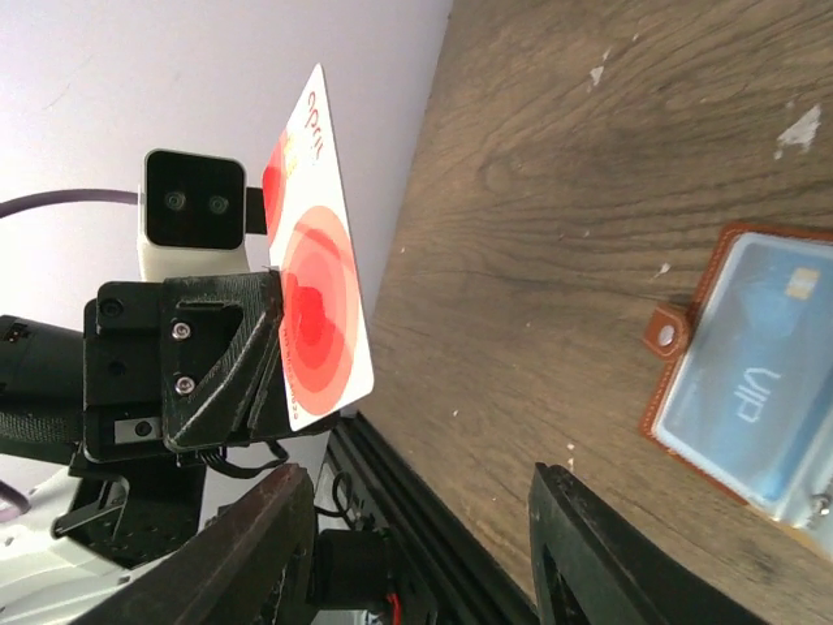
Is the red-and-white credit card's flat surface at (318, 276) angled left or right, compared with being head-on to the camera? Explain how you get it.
Normal (right, down, forward): (-0.83, 0.00, -0.56)
Result: Left
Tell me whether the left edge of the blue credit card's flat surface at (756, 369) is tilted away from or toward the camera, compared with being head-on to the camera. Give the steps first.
Normal (right, down, forward): (-0.89, -0.21, -0.39)
Result: Away
